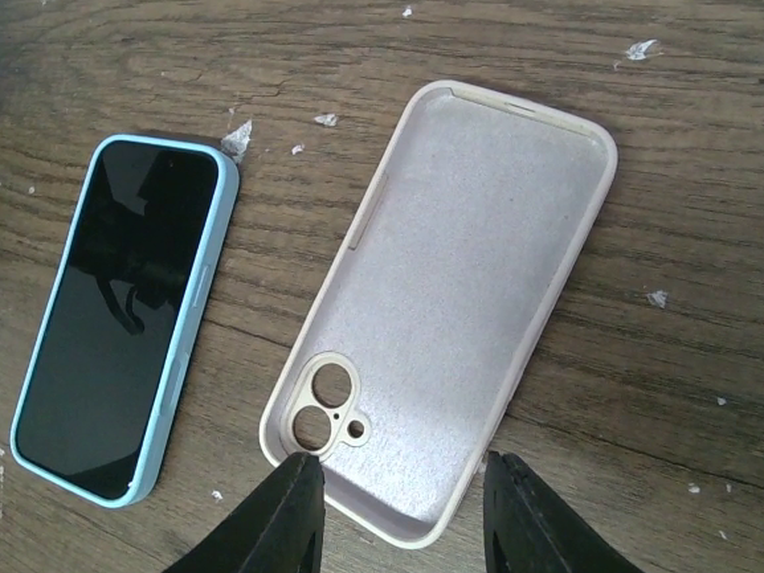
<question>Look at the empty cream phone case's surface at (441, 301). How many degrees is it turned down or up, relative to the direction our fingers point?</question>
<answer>up by 33 deg</answer>
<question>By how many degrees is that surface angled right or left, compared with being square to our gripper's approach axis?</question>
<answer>left by 18 deg</answer>
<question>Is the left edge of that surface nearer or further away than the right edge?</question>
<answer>further away</answer>
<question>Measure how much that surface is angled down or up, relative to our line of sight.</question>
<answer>up by 8 deg</answer>
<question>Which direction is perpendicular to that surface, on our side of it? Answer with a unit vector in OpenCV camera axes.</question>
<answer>(-0.31, -0.16, -0.94)</answer>
